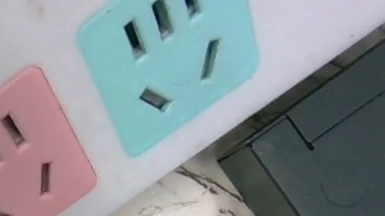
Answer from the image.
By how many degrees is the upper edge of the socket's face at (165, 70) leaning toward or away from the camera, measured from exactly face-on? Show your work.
Normal (right, down, forward): (0.56, 0.33, -0.76)
Result: 19 degrees toward
